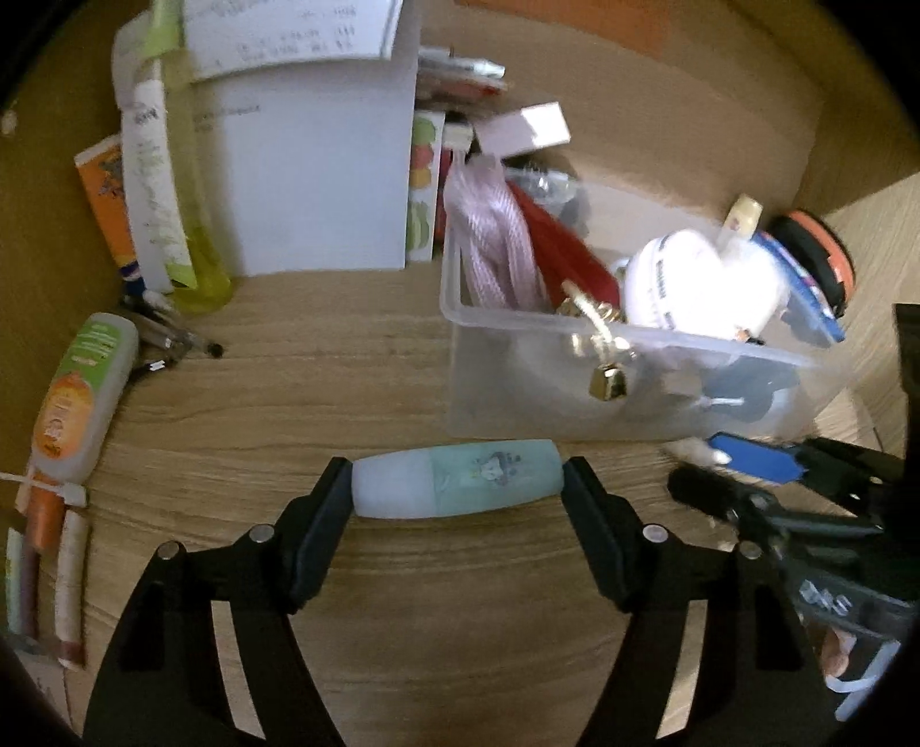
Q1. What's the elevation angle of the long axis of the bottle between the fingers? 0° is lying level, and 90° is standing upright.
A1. 8 deg.

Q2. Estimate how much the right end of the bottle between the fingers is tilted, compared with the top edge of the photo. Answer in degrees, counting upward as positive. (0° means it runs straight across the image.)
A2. 9

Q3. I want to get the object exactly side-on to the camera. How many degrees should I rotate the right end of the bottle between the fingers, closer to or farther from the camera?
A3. Turn it closer to the camera by 2 deg.

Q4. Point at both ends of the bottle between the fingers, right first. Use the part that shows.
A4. (562, 462) and (351, 493)

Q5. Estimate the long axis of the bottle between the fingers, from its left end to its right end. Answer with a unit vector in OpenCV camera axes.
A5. (0.99, -0.13, 0.09)

